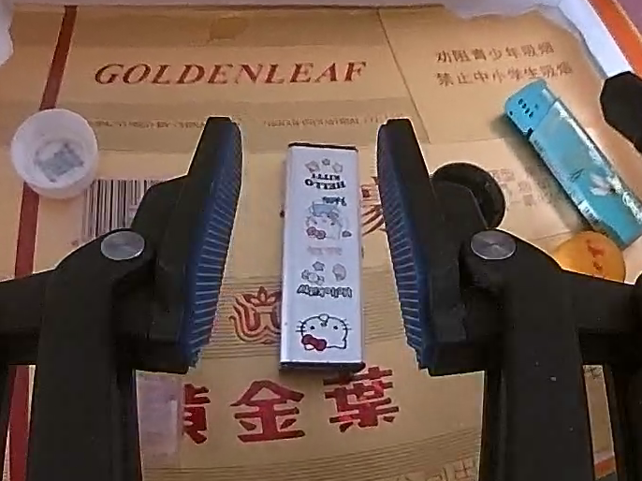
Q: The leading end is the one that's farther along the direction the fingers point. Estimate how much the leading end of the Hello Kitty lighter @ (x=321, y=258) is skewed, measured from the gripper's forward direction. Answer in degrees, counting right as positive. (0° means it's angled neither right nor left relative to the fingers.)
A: 1
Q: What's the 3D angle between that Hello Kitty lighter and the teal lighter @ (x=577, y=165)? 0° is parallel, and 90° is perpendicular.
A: 26 deg
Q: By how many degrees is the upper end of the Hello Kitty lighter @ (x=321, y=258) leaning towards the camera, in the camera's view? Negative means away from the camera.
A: -21
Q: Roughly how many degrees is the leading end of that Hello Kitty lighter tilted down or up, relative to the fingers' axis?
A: up by 28 deg
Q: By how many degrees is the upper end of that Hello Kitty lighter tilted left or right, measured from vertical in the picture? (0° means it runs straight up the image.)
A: 0 deg
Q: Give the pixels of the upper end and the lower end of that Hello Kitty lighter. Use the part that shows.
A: (x=321, y=143) and (x=321, y=371)
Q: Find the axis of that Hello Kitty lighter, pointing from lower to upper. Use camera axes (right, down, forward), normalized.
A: (0.00, -0.93, 0.37)
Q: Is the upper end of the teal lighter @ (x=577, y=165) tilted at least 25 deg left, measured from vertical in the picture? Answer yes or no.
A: yes
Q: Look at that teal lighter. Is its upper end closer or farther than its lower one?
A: farther
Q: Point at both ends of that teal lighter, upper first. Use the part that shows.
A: (x=517, y=88) and (x=635, y=241)
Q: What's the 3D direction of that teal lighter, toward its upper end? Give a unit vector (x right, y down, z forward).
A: (-0.44, -0.85, 0.29)
